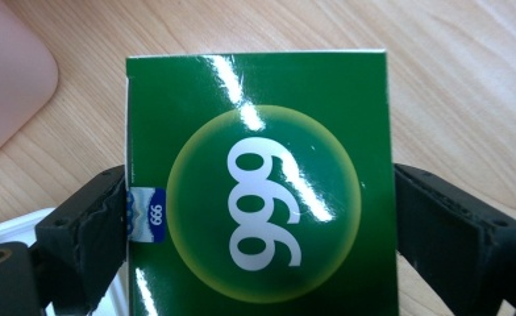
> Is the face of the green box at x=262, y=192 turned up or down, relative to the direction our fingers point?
Up.
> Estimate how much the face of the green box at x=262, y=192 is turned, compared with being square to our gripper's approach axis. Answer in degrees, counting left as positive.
2
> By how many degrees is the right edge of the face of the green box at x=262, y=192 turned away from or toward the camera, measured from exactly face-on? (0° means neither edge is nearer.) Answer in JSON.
{"direction": "away", "degrees": 3}
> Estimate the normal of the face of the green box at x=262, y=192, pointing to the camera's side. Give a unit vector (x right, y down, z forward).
x=0.04, y=-0.01, z=-1.00
